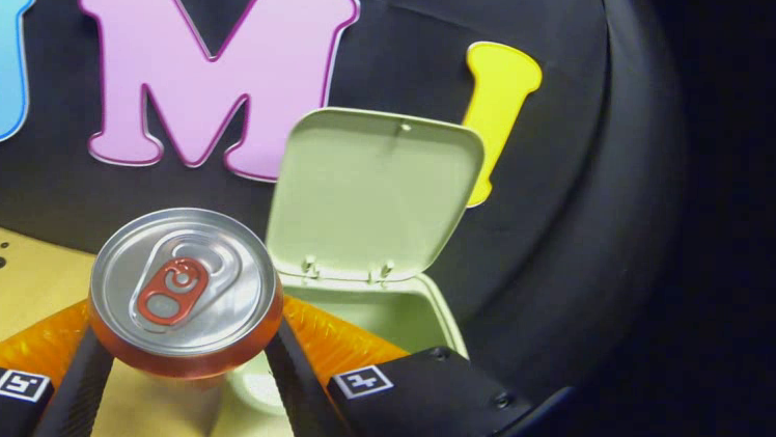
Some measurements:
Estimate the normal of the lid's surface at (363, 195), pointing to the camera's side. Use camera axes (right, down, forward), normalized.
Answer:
x=0.24, y=0.57, z=-0.79
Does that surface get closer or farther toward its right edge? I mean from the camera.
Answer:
Farther.
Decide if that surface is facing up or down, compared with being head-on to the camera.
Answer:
Down.
